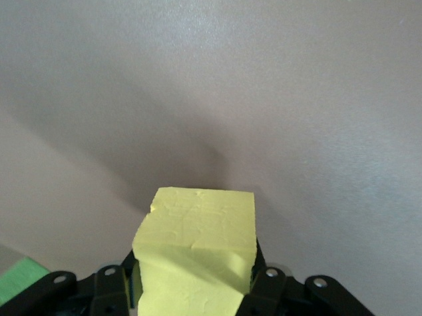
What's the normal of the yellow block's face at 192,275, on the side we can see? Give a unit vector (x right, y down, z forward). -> (-0.09, 0.34, -0.93)
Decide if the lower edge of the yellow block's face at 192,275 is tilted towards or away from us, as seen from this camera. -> away
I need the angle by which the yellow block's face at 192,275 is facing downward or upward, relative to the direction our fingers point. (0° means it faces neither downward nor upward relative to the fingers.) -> down by 15 deg
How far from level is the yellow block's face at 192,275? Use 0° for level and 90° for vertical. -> 4 deg
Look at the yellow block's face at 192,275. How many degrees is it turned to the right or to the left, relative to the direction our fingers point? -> left by 5 deg
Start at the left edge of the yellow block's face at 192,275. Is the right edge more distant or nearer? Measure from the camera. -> nearer
